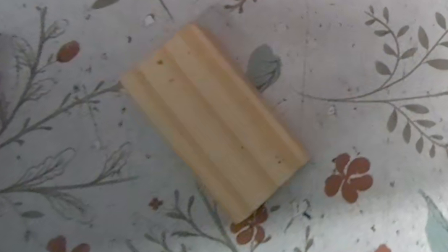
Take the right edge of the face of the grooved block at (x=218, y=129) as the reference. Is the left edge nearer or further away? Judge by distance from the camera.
further away
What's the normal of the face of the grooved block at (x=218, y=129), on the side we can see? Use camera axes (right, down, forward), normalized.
[-0.28, -0.03, -0.96]
